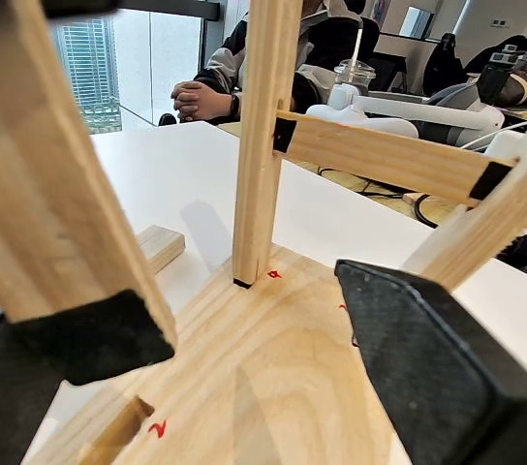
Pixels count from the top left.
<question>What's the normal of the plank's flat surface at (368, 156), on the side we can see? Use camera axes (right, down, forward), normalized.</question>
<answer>[-0.35, 0.32, -0.88]</answer>
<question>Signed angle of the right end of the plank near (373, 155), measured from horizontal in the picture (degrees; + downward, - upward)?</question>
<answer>15</answer>
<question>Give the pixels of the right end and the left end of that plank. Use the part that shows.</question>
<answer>(499, 189) and (273, 129)</answer>
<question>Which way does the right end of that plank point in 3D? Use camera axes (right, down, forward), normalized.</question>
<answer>[0.90, 0.37, -0.24]</answer>
